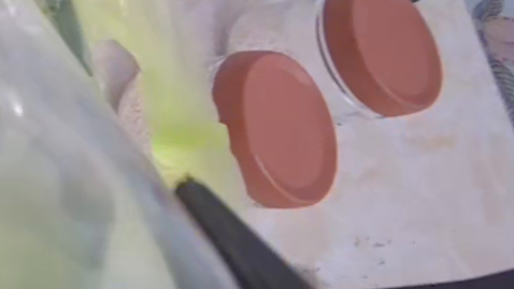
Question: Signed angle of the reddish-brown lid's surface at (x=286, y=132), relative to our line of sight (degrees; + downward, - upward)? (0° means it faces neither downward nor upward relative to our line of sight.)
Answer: -7

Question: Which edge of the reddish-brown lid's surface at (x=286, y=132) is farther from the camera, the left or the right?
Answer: The right edge.

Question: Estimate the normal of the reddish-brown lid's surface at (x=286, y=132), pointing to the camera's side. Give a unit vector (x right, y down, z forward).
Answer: (0.80, -0.05, -0.60)

